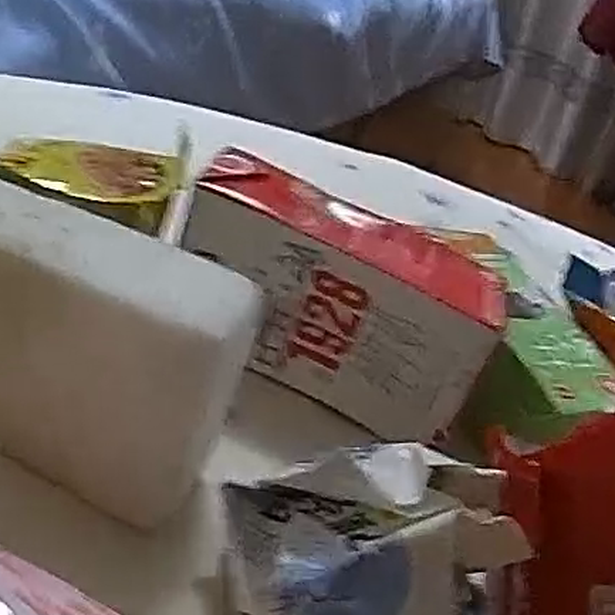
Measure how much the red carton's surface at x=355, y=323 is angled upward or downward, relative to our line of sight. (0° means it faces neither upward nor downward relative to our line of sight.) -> Down by 26°.
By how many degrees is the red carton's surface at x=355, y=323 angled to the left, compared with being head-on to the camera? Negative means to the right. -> 13
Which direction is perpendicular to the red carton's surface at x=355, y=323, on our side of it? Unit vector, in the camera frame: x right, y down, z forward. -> (-0.24, 0.41, -0.88)
